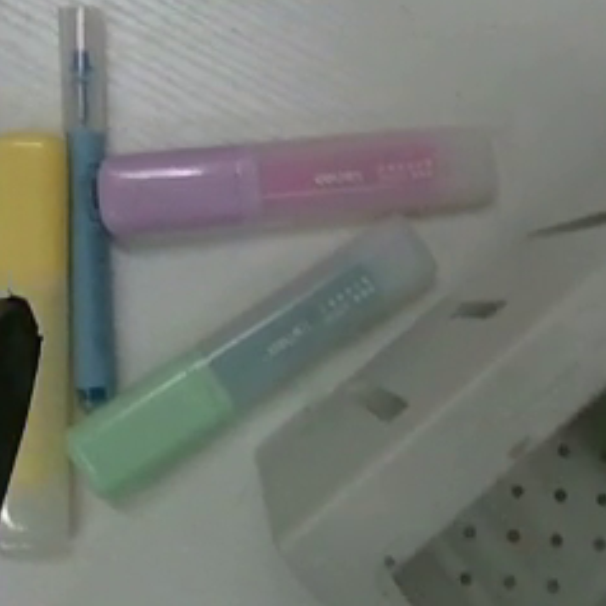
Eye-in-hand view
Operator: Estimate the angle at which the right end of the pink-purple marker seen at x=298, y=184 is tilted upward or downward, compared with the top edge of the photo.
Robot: 6 degrees up
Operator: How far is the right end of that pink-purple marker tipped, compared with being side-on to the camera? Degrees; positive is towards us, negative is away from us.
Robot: -8
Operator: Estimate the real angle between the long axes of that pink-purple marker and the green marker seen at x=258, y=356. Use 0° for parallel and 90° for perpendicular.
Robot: 27 degrees
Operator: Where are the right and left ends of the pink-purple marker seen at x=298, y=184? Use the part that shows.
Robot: x=494, y=165 and x=99, y=203
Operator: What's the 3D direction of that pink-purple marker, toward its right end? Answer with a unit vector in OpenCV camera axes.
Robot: (0.99, -0.11, 0.12)
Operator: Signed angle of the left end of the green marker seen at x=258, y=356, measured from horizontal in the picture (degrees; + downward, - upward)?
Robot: 34
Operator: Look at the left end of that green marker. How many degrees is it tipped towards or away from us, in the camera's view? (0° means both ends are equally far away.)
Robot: 3 degrees towards
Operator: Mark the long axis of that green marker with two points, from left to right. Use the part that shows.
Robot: x=83, y=475 and x=423, y=243
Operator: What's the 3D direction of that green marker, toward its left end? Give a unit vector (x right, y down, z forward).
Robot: (-0.82, 0.56, -0.12)
